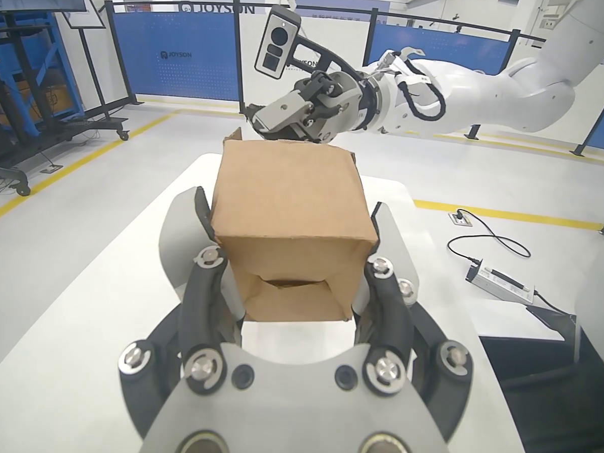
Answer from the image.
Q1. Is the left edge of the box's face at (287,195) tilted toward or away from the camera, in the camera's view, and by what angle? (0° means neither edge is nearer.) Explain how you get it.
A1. Normal (right, down, forward): [0.08, -0.64, -0.77]
Result: 3° toward the camera

